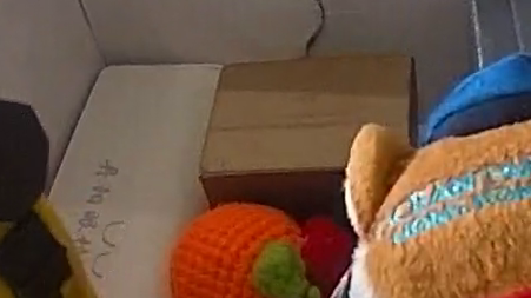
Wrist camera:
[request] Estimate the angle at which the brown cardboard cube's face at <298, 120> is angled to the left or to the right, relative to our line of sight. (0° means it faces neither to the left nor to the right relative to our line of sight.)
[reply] 13° to the left
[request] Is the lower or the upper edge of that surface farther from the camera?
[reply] the upper edge
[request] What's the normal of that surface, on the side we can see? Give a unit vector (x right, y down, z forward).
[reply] x=-0.19, y=-0.65, z=-0.74
